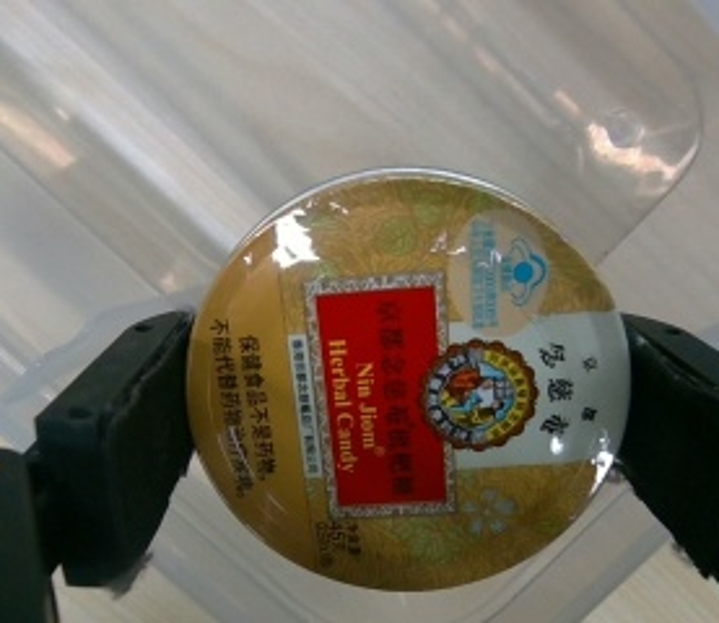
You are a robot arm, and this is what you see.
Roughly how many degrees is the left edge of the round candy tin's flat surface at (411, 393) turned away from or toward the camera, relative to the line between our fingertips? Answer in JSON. {"direction": "away", "degrees": 3}
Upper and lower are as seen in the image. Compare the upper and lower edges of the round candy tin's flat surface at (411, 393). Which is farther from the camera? The lower edge
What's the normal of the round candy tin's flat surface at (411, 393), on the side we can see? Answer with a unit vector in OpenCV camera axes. x=-0.03, y=0.12, z=-0.99
